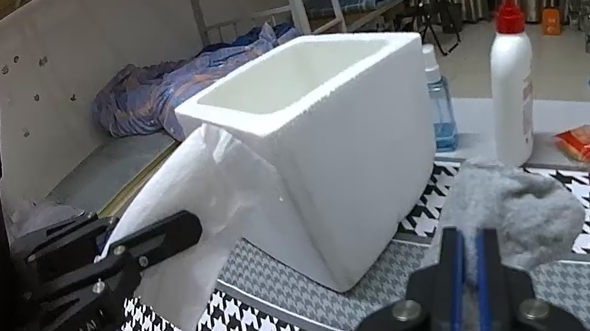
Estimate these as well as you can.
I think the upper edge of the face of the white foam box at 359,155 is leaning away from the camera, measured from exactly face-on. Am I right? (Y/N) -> N
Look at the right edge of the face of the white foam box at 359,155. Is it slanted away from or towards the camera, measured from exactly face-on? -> away
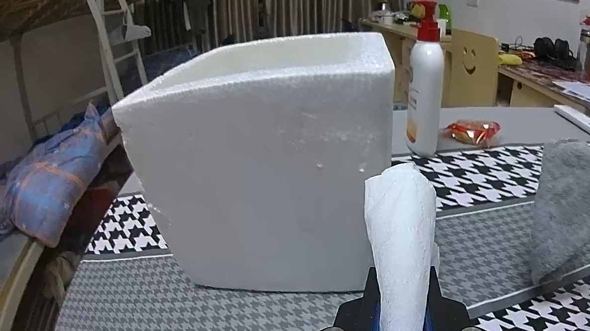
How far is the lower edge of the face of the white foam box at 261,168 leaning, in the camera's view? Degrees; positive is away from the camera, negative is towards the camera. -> 32
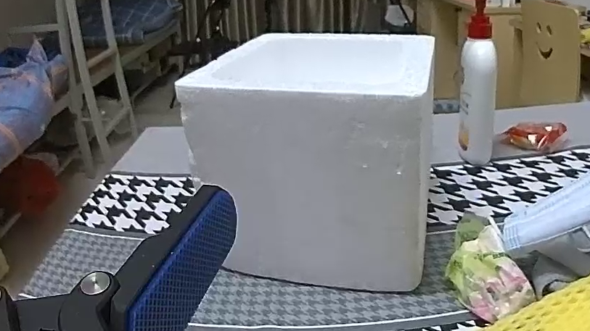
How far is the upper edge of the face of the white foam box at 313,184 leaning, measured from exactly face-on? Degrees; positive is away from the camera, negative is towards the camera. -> -30
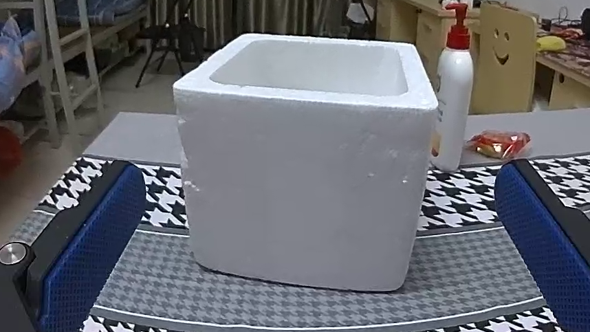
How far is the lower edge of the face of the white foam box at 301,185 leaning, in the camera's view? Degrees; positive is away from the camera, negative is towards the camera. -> 32
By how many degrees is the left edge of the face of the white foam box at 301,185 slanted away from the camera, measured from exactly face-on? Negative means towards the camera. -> 11
